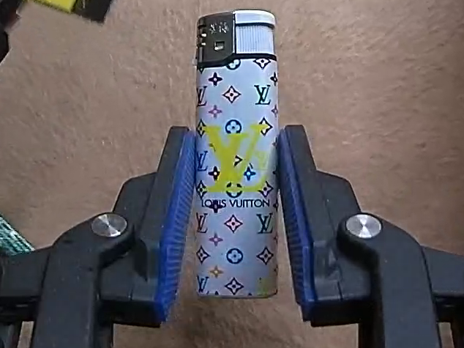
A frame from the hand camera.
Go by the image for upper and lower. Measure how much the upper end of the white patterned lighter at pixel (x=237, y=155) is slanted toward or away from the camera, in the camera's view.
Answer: 3° away
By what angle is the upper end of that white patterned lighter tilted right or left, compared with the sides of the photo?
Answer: 0°
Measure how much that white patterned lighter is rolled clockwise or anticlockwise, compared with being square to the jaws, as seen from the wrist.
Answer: 0°
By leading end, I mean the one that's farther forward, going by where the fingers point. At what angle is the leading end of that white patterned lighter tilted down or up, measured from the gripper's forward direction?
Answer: 56° up
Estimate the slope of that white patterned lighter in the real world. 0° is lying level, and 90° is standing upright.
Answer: 4°
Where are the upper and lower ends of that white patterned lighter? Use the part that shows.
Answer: (x=236, y=9) and (x=237, y=299)
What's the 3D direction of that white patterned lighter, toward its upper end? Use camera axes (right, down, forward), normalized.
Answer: (0.00, -1.00, 0.01)
